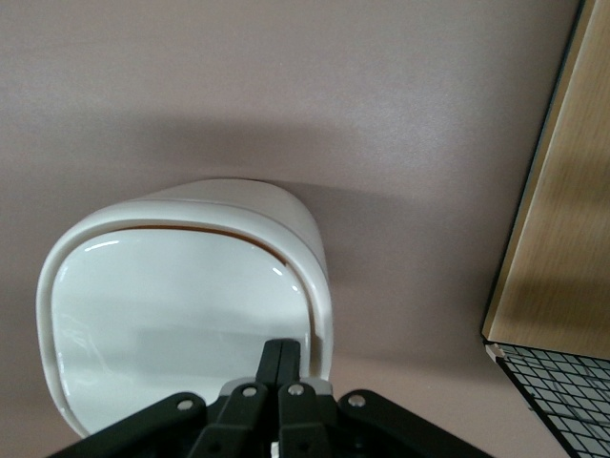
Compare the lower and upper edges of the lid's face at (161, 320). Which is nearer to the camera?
Upper.
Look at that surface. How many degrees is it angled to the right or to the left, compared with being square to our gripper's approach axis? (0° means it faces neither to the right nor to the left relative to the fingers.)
3 deg left.
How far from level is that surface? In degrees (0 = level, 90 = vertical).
1 deg.
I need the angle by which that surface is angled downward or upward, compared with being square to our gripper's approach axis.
7 deg down.
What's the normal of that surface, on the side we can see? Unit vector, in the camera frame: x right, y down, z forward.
x=-0.07, y=0.25, z=-0.97
